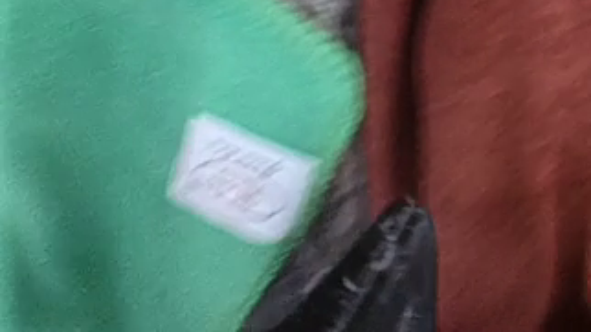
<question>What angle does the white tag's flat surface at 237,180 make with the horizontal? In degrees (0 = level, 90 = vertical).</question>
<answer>5°</answer>
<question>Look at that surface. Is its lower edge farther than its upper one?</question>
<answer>yep</answer>
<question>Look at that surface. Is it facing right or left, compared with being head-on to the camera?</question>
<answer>left</answer>
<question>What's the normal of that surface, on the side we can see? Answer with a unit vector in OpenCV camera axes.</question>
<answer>x=-0.35, y=0.20, z=-0.92</answer>
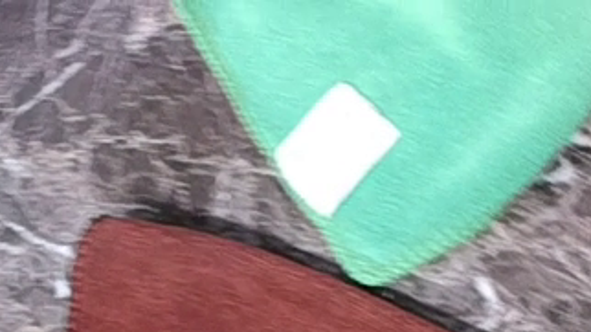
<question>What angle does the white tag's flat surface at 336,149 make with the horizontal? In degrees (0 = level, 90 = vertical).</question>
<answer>3°</answer>
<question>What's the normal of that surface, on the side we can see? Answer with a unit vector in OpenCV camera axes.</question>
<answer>x=-0.37, y=-0.19, z=-0.91</answer>
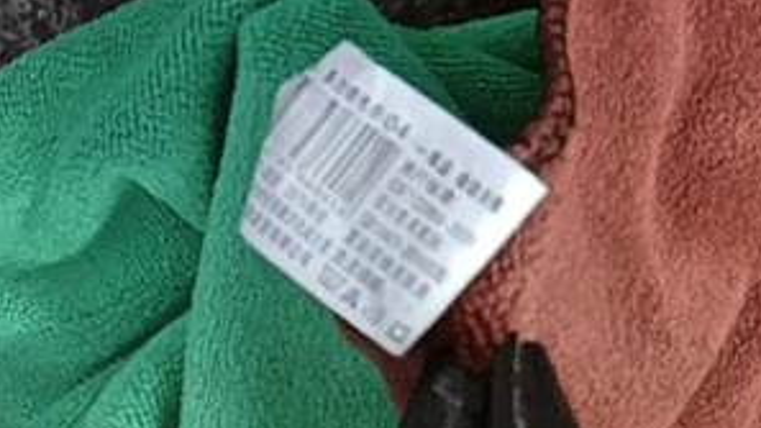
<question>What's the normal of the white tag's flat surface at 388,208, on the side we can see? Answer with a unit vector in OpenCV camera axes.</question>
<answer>x=-0.41, y=0.07, z=-0.91</answer>
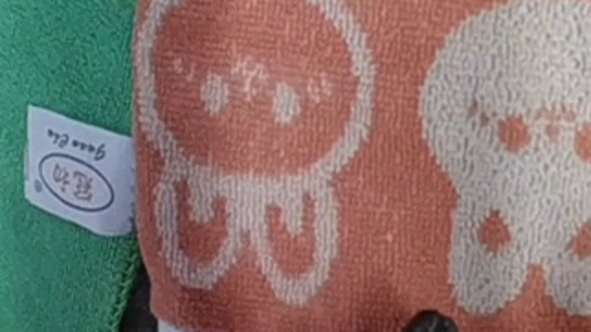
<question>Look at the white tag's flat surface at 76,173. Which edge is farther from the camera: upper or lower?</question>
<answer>lower</answer>
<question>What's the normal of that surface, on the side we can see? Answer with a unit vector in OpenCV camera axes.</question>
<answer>x=-0.40, y=0.14, z=-0.91</answer>
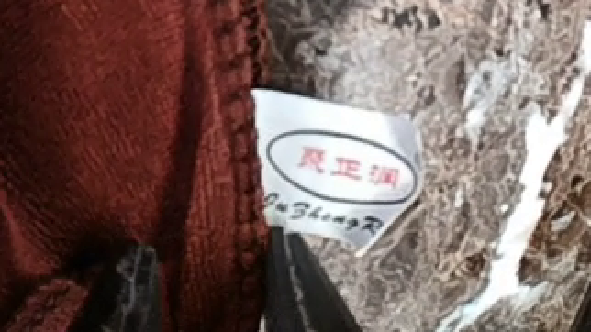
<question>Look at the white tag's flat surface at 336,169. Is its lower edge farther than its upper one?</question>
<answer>yep</answer>
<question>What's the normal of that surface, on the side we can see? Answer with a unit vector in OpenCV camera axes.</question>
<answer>x=0.15, y=0.56, z=-0.81</answer>
